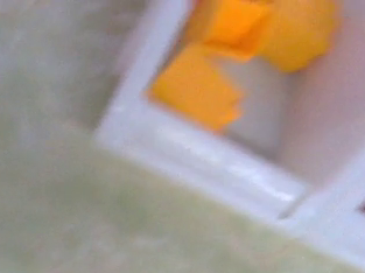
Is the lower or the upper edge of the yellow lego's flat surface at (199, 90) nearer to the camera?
Lower

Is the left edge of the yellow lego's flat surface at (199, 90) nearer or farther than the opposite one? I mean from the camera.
Nearer

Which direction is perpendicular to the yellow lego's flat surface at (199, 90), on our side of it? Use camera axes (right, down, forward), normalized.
[0.45, -0.34, -0.82]

